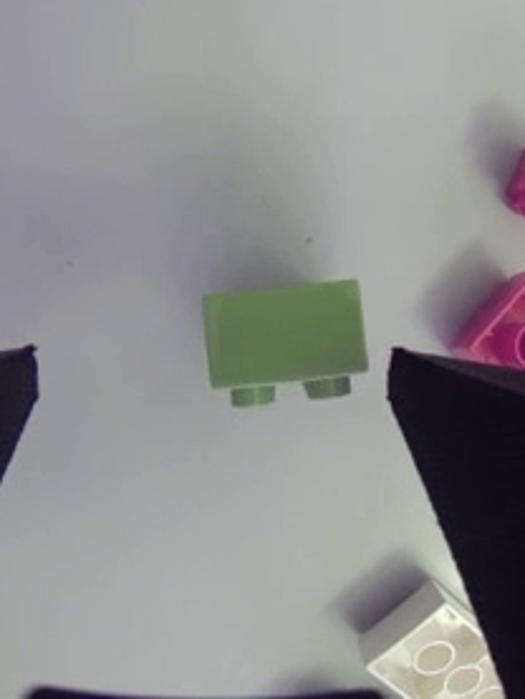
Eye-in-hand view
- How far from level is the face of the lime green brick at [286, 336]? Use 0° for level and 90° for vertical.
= 1 deg
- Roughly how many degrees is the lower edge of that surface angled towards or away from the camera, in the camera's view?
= 0 deg
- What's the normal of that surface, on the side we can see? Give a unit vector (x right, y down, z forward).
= (-0.02, 0.02, -1.00)
